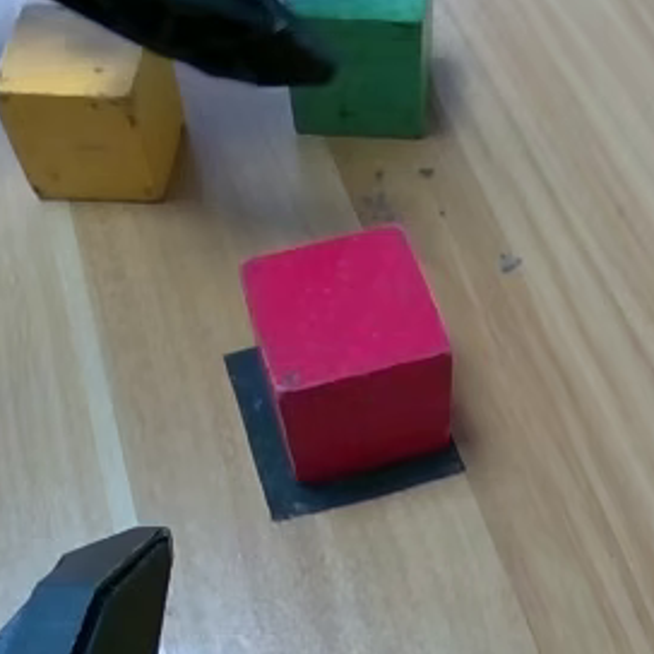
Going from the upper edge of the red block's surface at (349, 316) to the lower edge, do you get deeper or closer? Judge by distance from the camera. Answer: Closer
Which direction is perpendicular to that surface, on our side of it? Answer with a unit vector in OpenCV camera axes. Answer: (-0.09, -0.63, -0.77)
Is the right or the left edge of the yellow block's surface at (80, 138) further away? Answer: The left edge
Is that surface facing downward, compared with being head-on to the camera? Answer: Yes
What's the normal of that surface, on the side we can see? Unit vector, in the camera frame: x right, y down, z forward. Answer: (-0.10, 0.77, -0.63)
